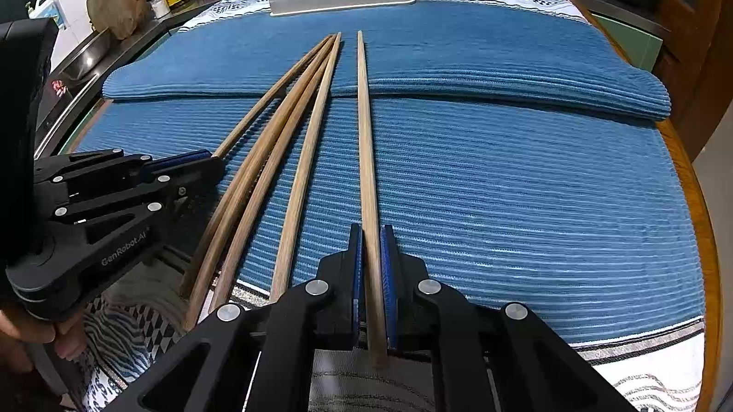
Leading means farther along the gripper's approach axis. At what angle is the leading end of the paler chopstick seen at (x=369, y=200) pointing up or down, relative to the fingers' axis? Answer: 39 degrees up
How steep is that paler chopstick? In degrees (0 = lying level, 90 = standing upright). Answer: 1 degree
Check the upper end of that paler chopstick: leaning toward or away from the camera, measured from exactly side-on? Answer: away from the camera
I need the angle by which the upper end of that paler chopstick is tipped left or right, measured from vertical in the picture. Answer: 3 degrees left
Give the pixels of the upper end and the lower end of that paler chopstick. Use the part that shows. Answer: (x=359, y=31) and (x=379, y=367)
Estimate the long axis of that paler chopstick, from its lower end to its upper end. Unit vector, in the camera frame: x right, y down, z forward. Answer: x=-0.05, y=-0.89, z=0.46
